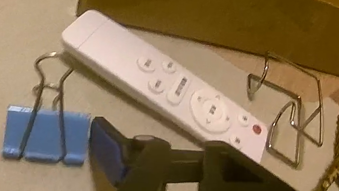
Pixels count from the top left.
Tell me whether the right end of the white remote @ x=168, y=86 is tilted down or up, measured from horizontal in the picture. Down.
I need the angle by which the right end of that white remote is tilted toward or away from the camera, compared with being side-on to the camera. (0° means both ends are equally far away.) Away from the camera by 5 degrees.
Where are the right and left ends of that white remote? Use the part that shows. x=267, y=149 and x=66, y=25
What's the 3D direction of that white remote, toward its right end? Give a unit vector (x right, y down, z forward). (0.85, 0.52, 0.09)
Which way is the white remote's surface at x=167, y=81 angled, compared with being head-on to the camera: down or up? Up.
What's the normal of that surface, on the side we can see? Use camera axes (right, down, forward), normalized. (0.41, -0.55, -0.73)
